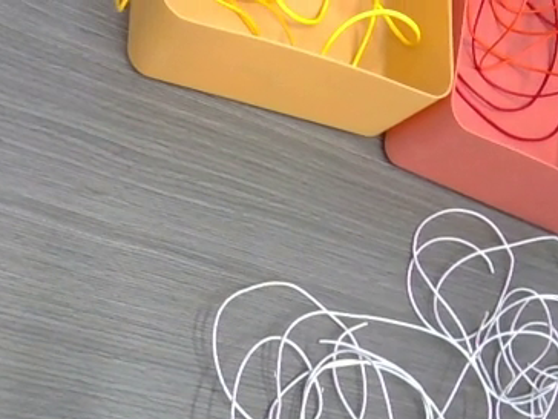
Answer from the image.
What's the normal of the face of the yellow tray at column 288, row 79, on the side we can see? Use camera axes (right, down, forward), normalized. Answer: (-0.03, 0.94, -0.34)
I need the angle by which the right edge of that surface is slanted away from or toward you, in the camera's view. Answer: toward me by 1 degree
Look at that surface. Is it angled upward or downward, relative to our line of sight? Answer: downward
